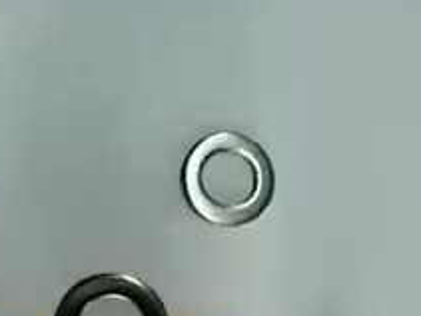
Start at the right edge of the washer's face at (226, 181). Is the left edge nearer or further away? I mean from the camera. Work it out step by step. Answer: Normal (right, down, forward): (0.21, -0.27, -0.94)
Result: Nearer.
